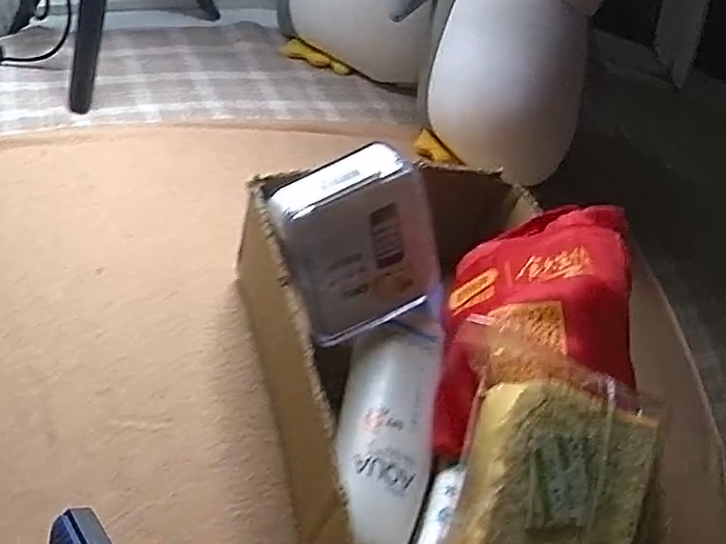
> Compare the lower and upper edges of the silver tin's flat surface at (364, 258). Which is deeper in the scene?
Lower.
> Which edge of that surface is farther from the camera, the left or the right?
Right.
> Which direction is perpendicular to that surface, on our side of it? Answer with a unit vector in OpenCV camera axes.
(0.43, 0.47, -0.77)
